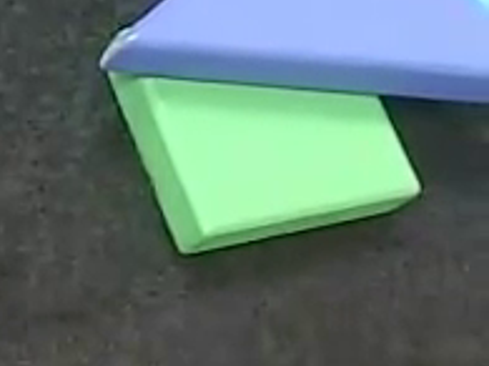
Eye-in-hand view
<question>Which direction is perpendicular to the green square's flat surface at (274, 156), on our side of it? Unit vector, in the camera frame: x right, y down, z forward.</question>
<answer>x=0.45, y=-0.35, z=-0.82</answer>
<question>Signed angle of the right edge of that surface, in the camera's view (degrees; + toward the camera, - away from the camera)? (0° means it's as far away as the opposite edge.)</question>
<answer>-30</answer>
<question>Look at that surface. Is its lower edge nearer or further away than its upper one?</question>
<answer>Nearer.</answer>
